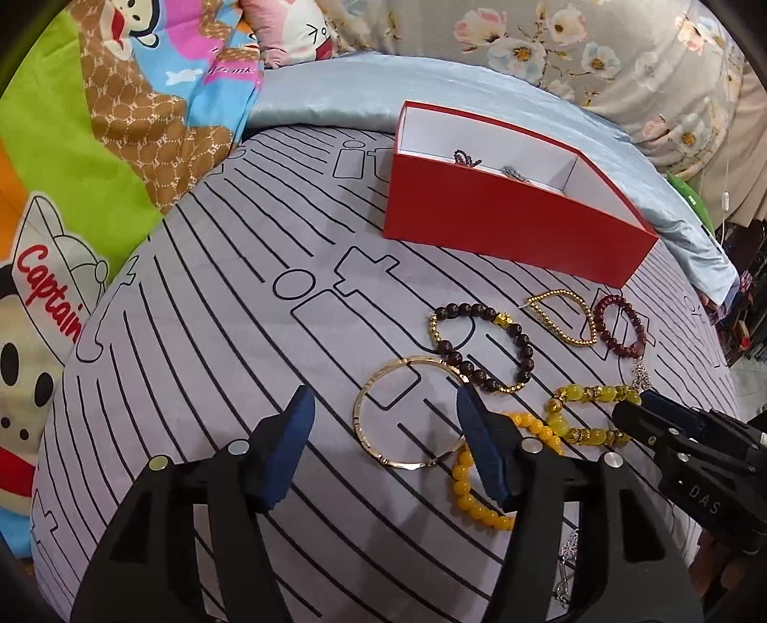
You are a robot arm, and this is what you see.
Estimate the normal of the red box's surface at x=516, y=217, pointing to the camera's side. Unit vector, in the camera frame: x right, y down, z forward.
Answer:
x=-0.11, y=0.80, z=-0.59
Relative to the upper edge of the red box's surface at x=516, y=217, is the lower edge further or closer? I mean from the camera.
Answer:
Further
